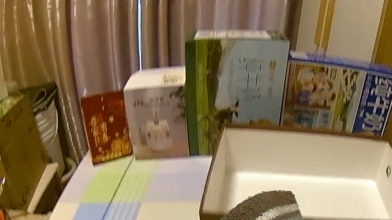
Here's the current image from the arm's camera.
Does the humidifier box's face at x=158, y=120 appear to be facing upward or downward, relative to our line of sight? down
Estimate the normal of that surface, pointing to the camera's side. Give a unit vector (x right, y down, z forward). x=-0.05, y=0.41, z=-0.91
